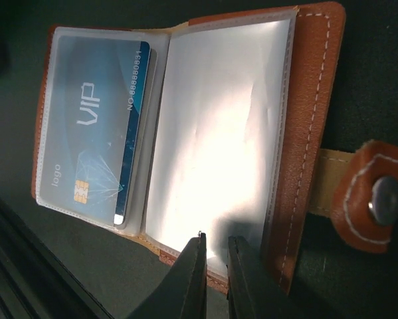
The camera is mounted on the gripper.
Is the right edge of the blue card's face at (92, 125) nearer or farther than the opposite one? Nearer
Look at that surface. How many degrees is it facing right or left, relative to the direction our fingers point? Left by 21 deg
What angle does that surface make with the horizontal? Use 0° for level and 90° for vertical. 13 deg
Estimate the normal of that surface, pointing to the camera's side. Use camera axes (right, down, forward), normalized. (-0.39, 0.02, -0.92)
